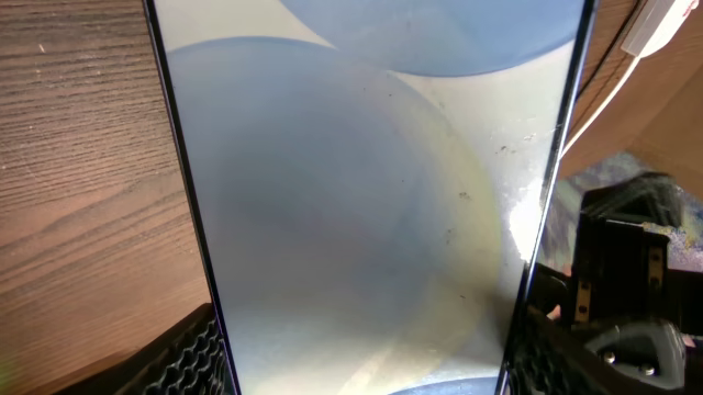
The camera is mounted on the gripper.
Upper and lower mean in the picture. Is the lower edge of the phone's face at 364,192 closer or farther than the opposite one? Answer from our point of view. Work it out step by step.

Normal (right, down, forward): x=-0.06, y=0.42, z=-0.91
Result: farther

